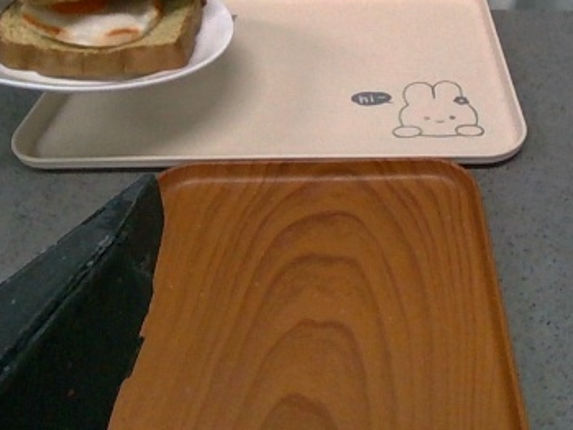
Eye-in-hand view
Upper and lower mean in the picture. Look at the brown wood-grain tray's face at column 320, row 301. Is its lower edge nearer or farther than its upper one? Nearer.
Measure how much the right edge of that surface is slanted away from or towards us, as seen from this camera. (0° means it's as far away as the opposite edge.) Towards by 5 degrees.
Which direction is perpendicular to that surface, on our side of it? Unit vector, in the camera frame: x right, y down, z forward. (-0.10, -0.69, -0.72)
